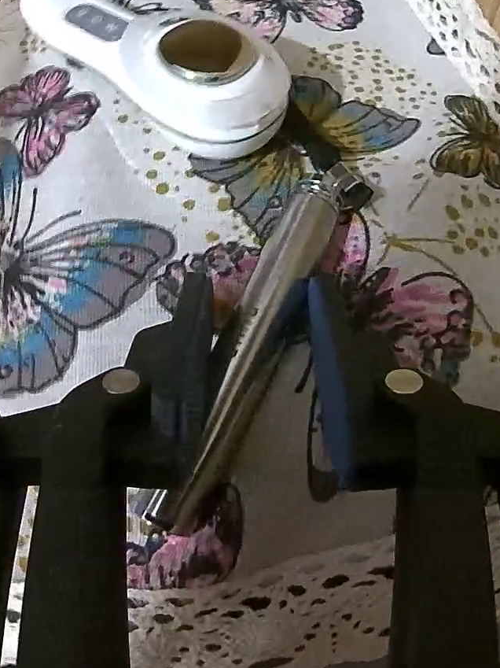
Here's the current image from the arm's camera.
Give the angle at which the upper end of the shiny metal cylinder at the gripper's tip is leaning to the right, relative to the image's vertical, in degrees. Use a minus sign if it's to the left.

21

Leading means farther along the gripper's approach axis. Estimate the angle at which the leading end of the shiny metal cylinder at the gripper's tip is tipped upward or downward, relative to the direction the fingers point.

42 deg upward

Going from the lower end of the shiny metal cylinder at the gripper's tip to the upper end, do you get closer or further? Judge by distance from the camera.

Further

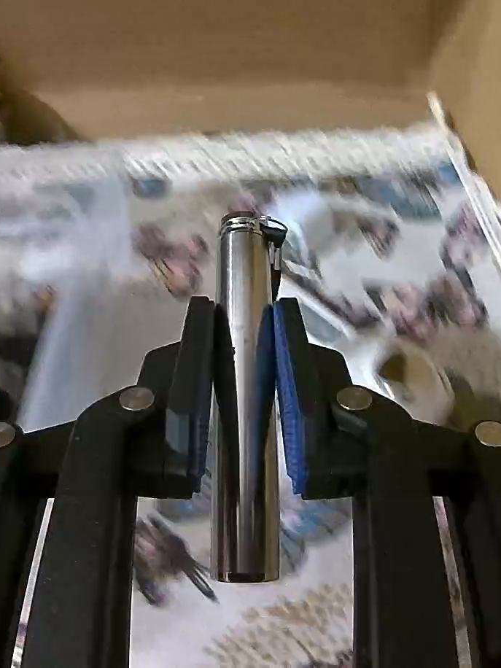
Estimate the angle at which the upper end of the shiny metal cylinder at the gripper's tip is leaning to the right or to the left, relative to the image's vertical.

1 deg to the right

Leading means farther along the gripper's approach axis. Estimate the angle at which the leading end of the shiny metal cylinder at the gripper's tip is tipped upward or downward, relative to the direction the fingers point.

38 deg upward

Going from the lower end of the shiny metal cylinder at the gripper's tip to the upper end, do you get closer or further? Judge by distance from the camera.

Further

